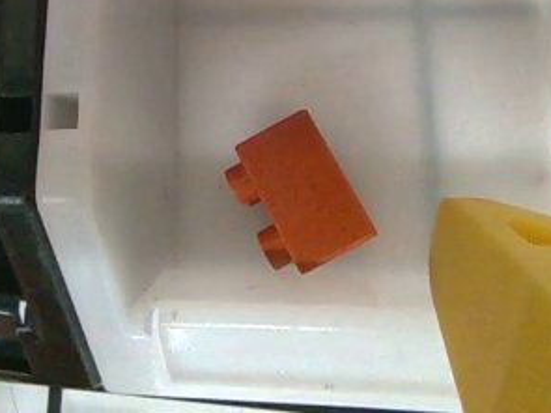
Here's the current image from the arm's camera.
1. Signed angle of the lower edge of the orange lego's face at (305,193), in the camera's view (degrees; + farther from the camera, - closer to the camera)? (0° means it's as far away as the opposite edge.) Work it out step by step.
Normal (right, down, forward): [-0.07, 0.00, -1.00]
Result: -1
